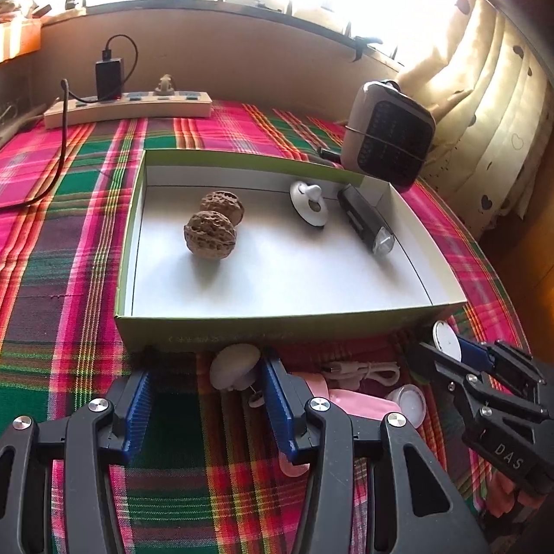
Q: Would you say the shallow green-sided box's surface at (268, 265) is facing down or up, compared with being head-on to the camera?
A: up
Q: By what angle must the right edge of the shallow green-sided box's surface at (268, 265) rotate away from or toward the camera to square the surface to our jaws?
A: turn it 6 degrees toward the camera
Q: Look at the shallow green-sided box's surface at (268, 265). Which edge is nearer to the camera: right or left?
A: the left edge
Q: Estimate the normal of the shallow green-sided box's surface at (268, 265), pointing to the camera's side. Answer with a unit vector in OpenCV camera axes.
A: (0.31, -0.60, -0.74)
